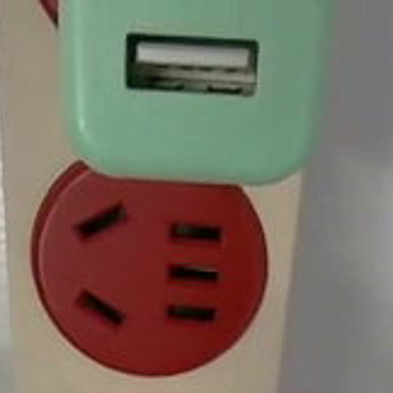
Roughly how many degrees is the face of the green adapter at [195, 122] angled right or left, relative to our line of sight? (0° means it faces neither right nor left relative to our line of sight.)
2 degrees left
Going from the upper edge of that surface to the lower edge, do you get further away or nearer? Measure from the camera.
Further away
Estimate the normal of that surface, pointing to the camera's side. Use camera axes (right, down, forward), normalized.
[-0.04, 0.29, -0.95]
